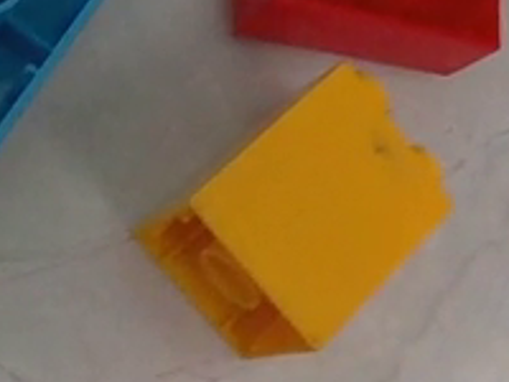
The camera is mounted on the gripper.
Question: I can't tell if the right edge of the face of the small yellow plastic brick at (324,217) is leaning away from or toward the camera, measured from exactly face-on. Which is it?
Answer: Away

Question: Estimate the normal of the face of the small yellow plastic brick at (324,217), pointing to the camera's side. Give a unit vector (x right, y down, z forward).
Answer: [0.39, -0.19, -0.90]

